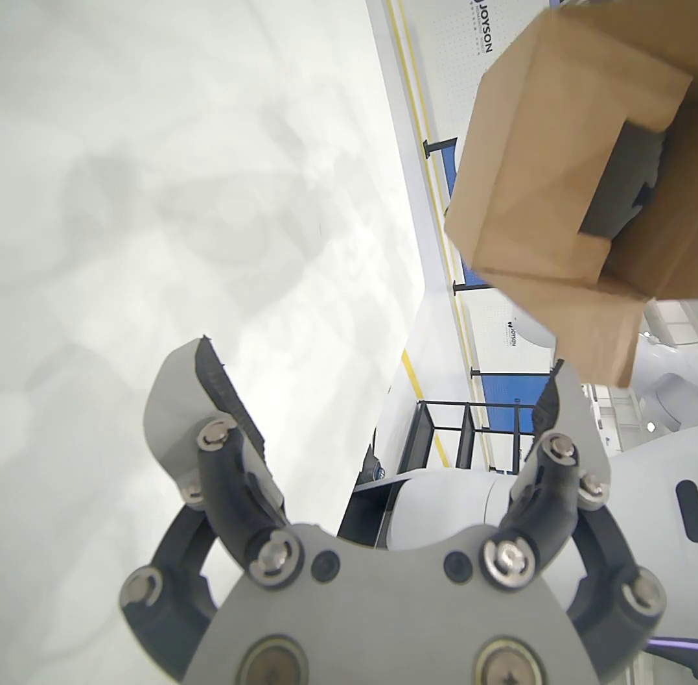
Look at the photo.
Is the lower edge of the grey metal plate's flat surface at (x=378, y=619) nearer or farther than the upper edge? Nearer
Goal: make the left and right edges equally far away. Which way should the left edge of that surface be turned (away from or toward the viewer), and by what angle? Turn it toward the viewer by 1 deg
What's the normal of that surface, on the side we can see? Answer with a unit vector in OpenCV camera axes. [-0.06, -0.83, -0.55]
